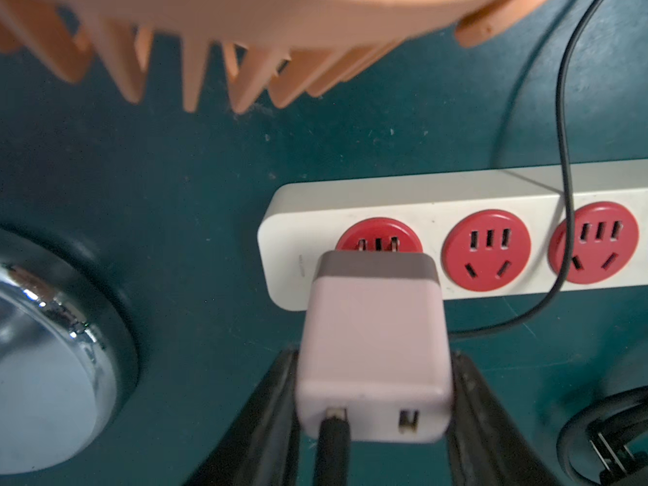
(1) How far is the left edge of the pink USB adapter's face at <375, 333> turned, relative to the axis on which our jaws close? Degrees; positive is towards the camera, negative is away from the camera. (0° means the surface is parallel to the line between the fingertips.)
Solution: 1
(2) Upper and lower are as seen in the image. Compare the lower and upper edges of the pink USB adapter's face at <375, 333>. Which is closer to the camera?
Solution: The lower edge.
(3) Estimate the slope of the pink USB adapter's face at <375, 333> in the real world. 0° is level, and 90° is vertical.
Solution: 73°.
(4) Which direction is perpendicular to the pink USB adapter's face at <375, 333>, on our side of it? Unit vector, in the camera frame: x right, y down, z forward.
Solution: x=-0.09, y=-0.65, z=-0.76
